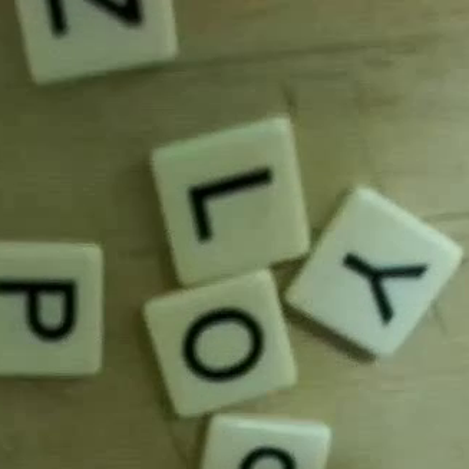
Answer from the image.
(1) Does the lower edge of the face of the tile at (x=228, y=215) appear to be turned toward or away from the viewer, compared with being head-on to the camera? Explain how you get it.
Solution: Normal (right, down, forward): [0.08, 0.25, -0.97]
Result: away
